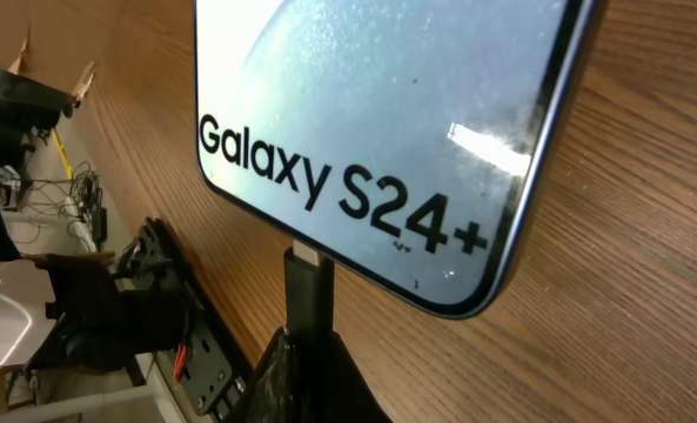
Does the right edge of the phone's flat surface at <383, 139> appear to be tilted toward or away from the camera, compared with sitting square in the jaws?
Toward.
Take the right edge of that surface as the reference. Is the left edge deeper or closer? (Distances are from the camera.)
Deeper.
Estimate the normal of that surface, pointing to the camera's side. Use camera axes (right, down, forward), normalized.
[-0.59, 0.18, -0.79]
